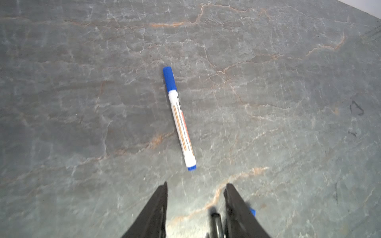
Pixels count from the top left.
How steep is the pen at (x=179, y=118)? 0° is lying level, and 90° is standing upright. 1°
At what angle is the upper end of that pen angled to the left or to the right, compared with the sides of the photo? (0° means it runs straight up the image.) Left by 15°
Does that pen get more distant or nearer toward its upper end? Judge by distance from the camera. More distant
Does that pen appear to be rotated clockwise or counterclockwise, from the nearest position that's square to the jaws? CCW
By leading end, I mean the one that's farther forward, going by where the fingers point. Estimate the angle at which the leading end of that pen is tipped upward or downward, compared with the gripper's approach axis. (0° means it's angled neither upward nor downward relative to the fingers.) Up by 57°
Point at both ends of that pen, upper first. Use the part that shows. (x=165, y=66) and (x=192, y=170)
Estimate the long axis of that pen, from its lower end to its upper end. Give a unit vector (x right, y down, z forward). [-0.28, -0.96, 0.10]
